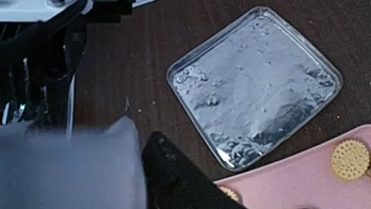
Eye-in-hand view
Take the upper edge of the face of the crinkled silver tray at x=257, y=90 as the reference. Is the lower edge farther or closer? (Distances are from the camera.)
closer
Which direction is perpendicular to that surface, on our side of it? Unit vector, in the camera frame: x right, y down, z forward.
[-0.19, -0.44, -0.88]
